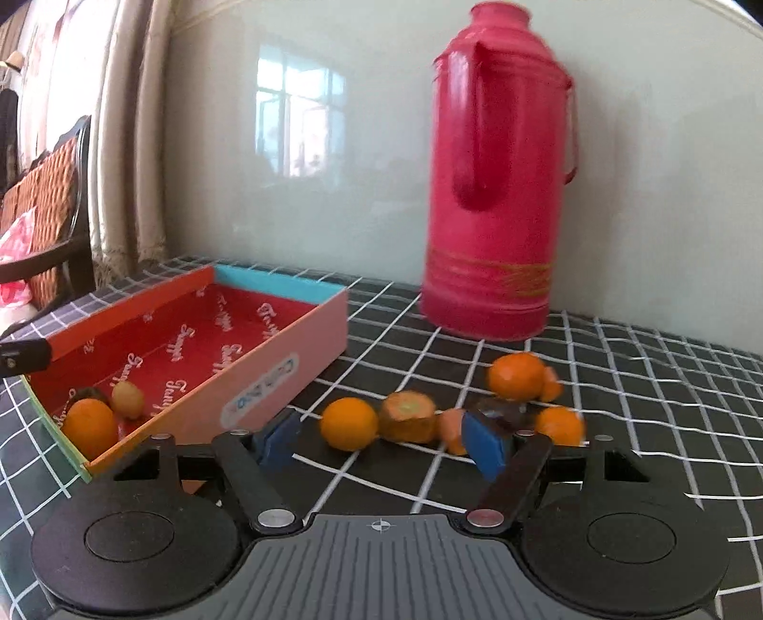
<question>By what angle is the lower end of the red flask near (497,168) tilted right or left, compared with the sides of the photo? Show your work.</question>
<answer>Ends: lower (476,337); upper (501,2)
Result: 4 deg left.</answer>
